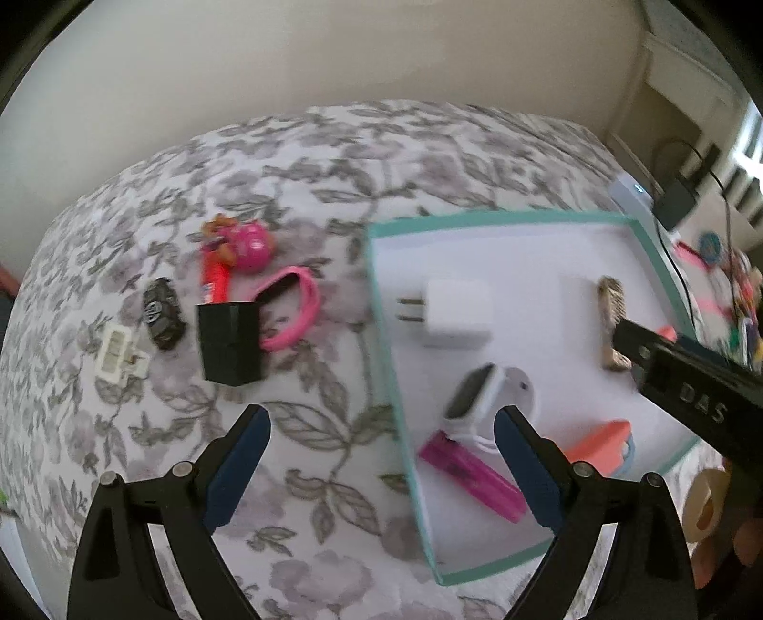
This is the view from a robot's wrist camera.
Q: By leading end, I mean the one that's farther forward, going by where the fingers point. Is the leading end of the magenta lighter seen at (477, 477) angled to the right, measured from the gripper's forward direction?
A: no
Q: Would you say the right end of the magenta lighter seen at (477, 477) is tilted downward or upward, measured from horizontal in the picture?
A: downward
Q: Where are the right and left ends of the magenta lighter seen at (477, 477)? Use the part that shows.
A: (524, 513) and (429, 439)
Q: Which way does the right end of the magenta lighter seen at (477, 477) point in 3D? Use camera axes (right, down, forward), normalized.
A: [0.74, 0.60, -0.30]
